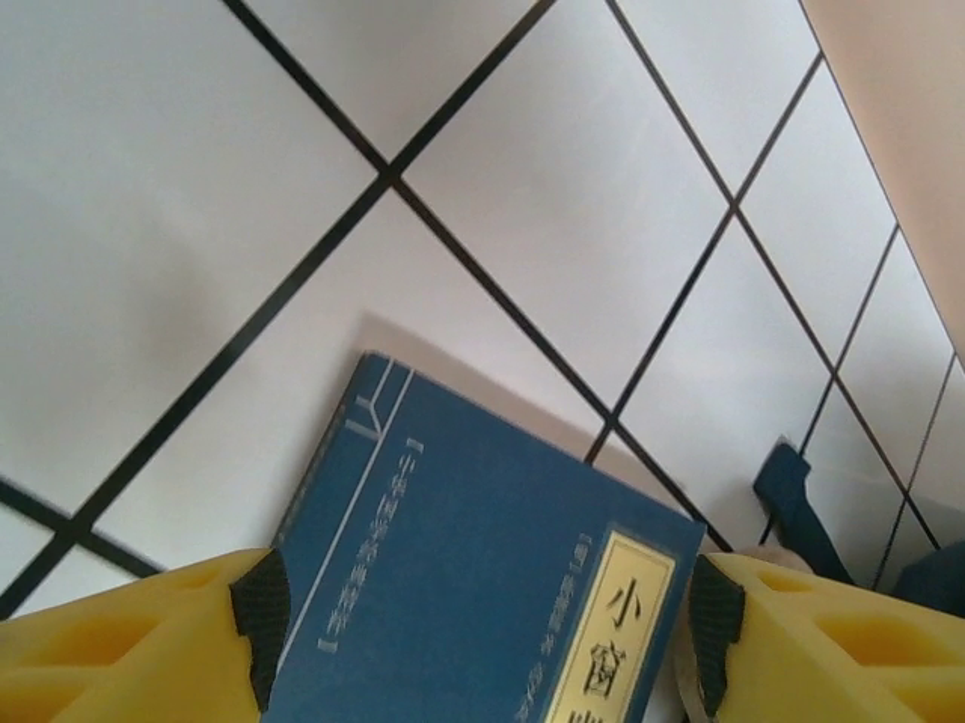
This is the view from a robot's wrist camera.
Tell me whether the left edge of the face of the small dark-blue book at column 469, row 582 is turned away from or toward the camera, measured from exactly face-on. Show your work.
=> Normal (right, down, forward): [0.53, -0.01, -0.85]
Result: toward
